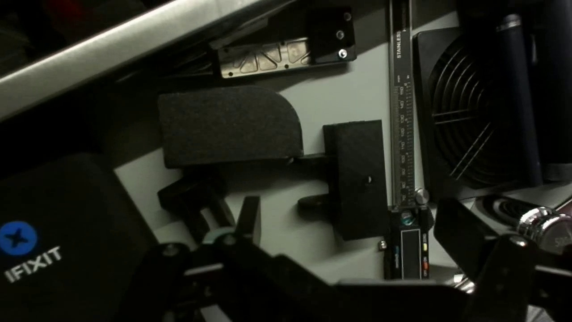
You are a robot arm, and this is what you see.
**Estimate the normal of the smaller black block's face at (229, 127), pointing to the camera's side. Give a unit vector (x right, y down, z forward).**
(0.05, 0.08, -1.00)

